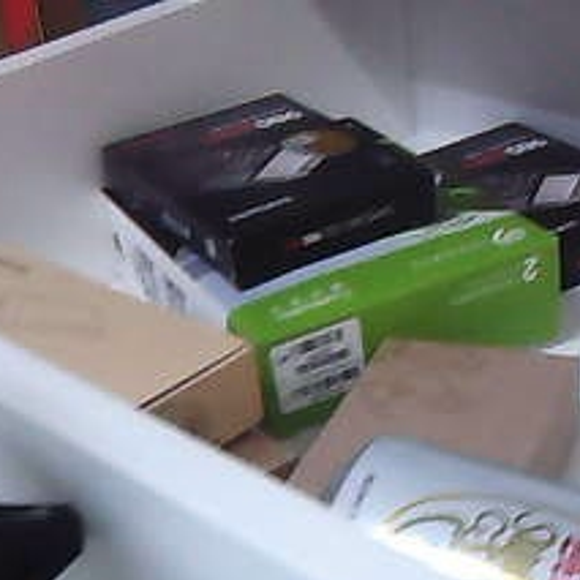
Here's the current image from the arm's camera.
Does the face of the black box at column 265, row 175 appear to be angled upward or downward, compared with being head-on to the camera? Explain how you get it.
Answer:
Normal (right, down, forward): (-0.12, -0.89, -0.45)
Result: Up.
